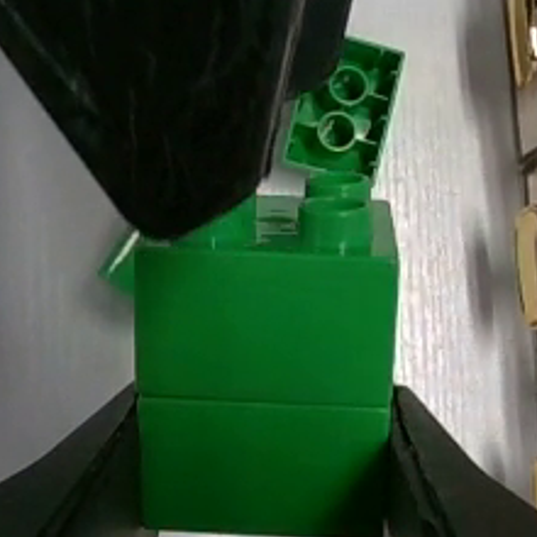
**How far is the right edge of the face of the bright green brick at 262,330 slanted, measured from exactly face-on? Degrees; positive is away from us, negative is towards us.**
-5

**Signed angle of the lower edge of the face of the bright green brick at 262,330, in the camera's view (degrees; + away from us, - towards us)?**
21

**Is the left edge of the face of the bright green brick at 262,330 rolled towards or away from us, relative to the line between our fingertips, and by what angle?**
1 degree away

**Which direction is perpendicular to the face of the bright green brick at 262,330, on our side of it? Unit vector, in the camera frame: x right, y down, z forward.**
[-0.07, 0.29, -0.95]

